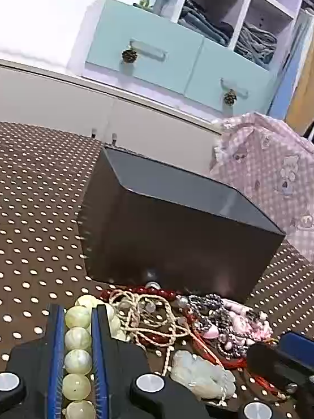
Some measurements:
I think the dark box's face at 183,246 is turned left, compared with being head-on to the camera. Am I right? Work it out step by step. Normal (right, down, forward): x=0.31, y=0.46, z=-0.83
Result: no
